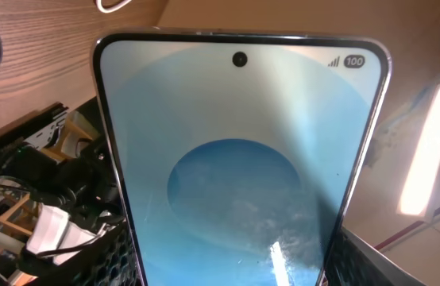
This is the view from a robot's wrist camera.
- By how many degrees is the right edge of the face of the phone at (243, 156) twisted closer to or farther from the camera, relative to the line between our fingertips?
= 0 deg
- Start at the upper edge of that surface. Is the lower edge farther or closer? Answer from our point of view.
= Farther
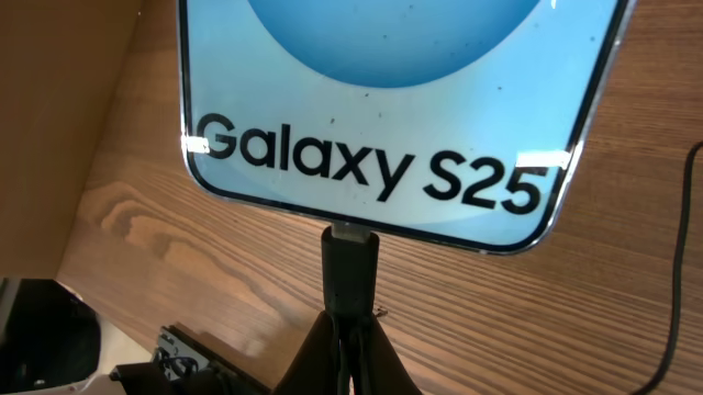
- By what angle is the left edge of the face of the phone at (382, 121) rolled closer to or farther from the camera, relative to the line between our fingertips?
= Farther from the camera by 11 deg
